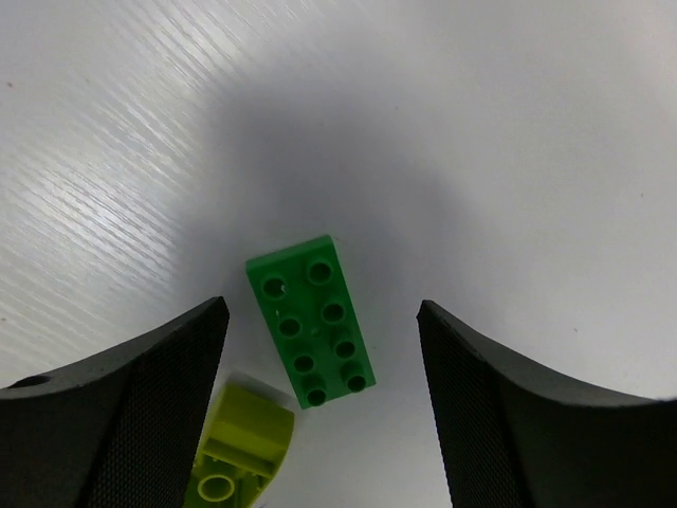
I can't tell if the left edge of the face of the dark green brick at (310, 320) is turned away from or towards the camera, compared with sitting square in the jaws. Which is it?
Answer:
towards the camera
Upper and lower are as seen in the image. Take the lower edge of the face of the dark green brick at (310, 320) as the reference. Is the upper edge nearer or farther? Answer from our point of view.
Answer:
nearer
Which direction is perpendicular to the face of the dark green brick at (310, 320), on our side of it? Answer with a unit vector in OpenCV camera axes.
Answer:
x=0.18, y=0.34, z=-0.92
